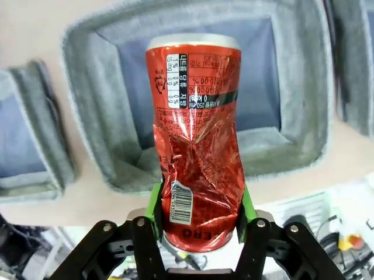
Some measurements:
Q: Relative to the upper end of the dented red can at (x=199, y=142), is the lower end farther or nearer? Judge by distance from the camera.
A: farther
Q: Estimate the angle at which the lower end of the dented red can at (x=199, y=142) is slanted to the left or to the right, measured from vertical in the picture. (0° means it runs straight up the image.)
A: 4 degrees right
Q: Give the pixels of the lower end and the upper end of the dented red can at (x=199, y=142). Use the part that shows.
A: (x=206, y=251) and (x=190, y=33)
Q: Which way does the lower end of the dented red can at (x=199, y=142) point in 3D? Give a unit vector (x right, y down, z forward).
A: x=0.09, y=0.94, z=0.32
